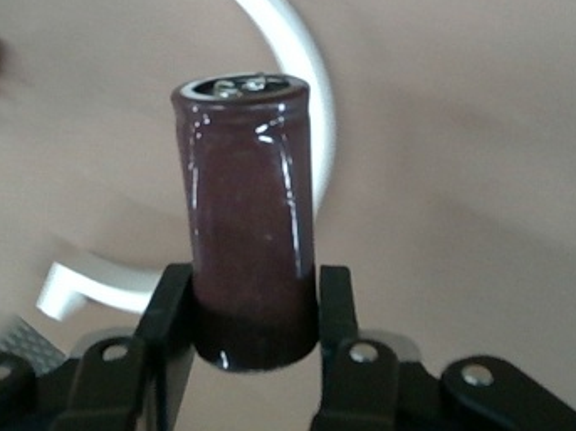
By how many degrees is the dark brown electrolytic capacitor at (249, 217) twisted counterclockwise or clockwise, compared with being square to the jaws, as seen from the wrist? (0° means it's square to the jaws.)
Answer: Counterclockwise by 1°.
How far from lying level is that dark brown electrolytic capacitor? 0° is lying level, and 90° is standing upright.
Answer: 5°.
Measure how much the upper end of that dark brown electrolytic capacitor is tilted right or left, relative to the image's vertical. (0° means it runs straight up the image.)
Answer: Left by 2°.
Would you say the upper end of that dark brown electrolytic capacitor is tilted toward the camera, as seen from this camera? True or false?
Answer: True.
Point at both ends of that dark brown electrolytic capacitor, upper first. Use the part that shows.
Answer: (243, 75) and (255, 371)
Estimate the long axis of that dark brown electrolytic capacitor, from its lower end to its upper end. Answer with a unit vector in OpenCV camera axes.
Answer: [-0.03, -0.96, -0.29]
